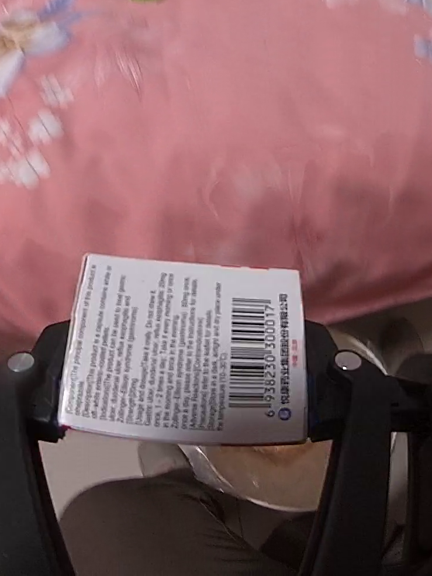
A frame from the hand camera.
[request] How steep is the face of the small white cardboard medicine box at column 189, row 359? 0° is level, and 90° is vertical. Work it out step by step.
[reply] Normal (right, down, forward): (0.12, -0.40, -0.91)
Up: (-0.05, -0.28, -0.96)
Result: 12 degrees
